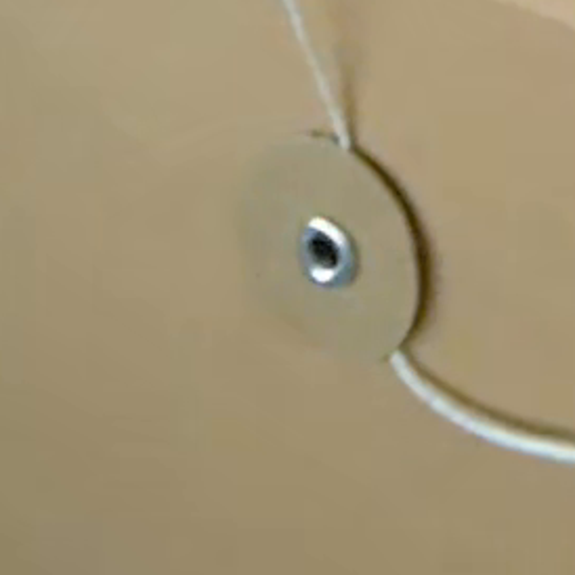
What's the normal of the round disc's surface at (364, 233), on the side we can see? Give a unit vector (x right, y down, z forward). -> x=-0.72, y=0.47, z=-0.51
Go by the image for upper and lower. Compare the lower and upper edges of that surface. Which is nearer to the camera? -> the upper edge
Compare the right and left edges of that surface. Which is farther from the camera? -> the left edge
